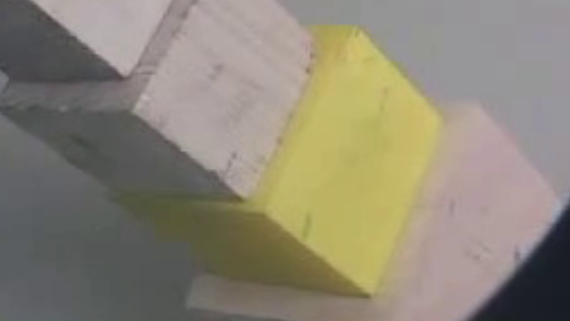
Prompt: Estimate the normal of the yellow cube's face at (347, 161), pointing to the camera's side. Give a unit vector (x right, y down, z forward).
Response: [0.75, 0.05, -0.66]

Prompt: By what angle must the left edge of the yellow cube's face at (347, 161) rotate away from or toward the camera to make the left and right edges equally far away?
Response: turn it away from the camera by 52 degrees

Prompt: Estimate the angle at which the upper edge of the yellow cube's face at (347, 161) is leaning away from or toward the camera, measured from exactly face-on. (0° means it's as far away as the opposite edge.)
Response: toward by 4 degrees

